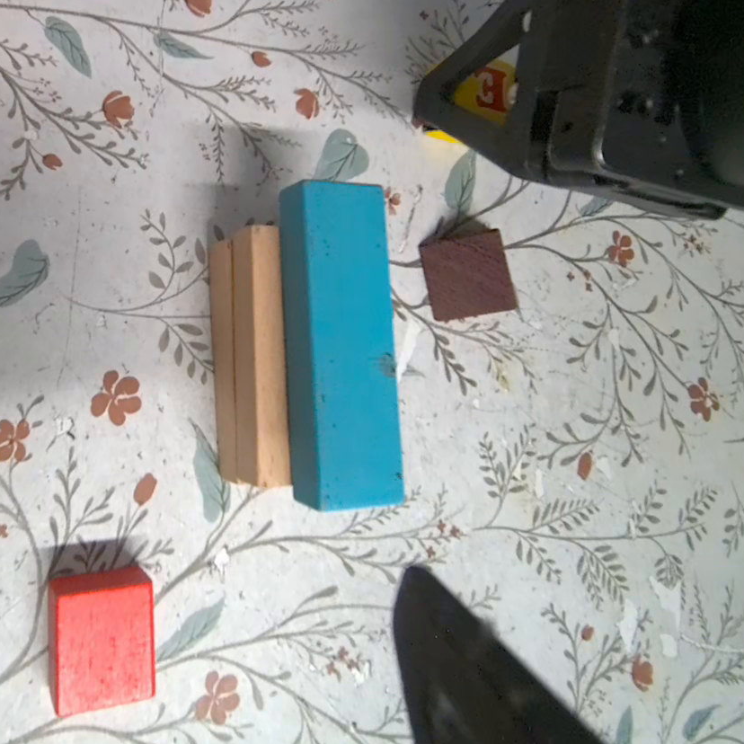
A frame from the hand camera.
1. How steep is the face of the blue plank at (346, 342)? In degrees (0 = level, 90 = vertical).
1°
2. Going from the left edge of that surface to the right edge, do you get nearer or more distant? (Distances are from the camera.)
more distant
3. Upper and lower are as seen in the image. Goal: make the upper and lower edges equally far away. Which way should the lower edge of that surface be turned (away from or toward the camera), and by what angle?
turn it away from the camera by 3°
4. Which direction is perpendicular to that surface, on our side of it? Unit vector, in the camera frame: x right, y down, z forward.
x=0.61, y=0.00, z=-0.79
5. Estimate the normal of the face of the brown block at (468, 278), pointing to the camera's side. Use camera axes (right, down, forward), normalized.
x=-0.12, y=0.18, z=-0.98
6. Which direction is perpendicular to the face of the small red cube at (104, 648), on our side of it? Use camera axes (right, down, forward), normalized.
x=0.61, y=0.00, z=-0.80
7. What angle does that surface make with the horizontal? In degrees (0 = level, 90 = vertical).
0°
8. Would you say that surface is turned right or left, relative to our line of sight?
right
